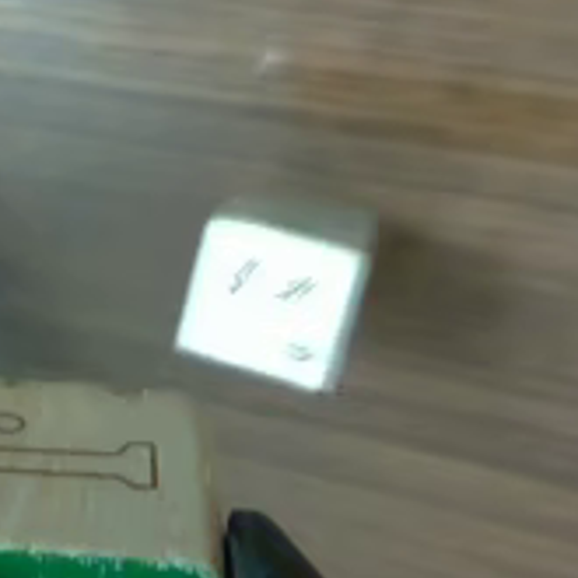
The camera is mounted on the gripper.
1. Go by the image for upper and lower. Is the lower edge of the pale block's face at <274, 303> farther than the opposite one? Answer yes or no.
yes
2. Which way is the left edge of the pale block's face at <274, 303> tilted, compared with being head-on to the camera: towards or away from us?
away
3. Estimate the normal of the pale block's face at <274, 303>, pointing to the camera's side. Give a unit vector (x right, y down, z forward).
x=-0.13, y=0.20, z=-0.97
